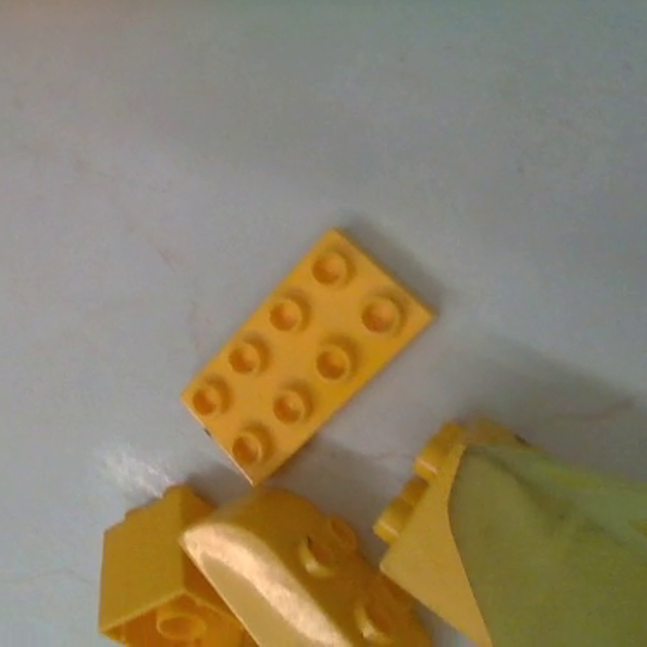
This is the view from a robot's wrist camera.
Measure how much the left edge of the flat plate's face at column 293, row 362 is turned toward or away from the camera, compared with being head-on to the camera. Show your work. Normal (right, down, forward): [-0.31, 0.05, -0.95]
Result: away by 21 deg
